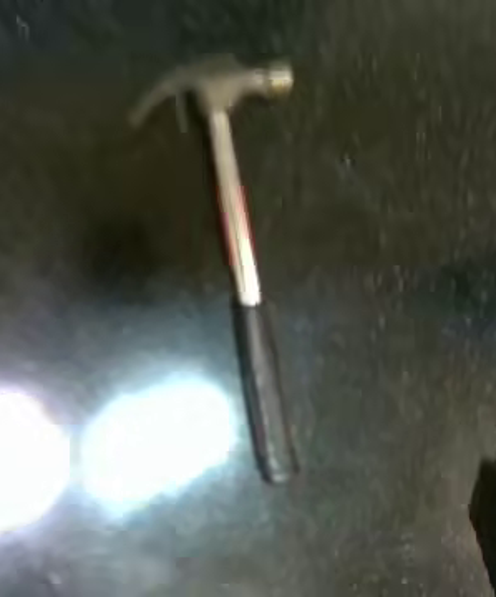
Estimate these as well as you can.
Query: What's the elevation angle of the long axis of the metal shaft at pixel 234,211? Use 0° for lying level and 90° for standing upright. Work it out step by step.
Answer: Ends: upper 217,111; lower 250,306
Axis, lower to upper (right, down, forward): x=-0.16, y=-0.97, z=-0.19
Up: x=0.25, y=0.08, z=-0.97
Result: 4 degrees
